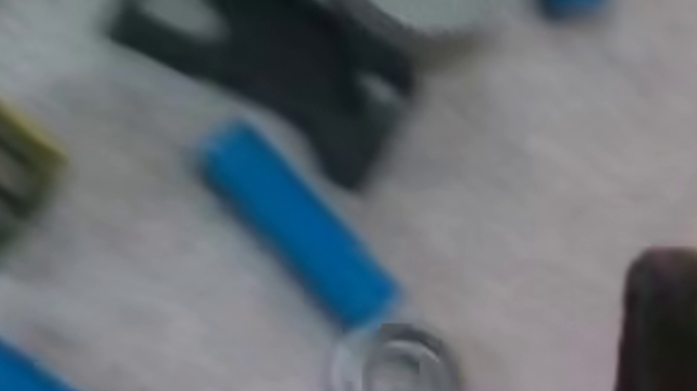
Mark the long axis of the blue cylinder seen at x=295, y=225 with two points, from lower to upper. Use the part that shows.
x=380, y=319 and x=214, y=134
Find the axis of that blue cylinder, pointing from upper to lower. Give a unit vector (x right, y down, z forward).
[0.67, 0.73, -0.13]
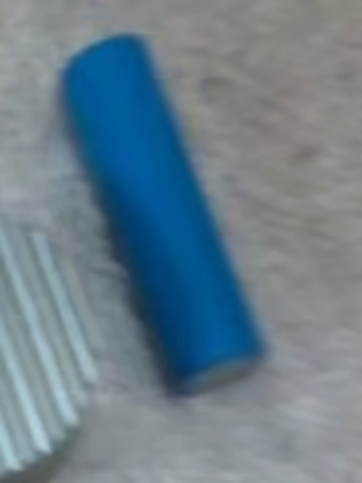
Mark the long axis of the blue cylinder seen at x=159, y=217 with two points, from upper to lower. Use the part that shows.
x=87, y=48 and x=228, y=379
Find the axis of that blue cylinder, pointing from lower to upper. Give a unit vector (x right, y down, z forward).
[-0.39, -0.86, 0.34]
